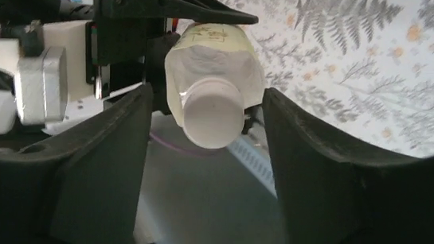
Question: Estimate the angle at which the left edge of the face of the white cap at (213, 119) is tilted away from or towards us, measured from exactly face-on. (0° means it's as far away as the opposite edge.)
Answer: Towards by 3 degrees.

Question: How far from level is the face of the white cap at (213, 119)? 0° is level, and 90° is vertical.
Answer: 59 degrees.

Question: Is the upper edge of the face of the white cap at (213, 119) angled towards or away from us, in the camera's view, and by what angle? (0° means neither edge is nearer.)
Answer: Towards by 21 degrees.

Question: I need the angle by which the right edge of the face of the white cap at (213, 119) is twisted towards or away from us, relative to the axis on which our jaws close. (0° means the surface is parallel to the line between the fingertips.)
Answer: Away by 2 degrees.

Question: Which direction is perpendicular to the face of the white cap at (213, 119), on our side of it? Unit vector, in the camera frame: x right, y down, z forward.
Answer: (0.05, 0.37, -0.93)

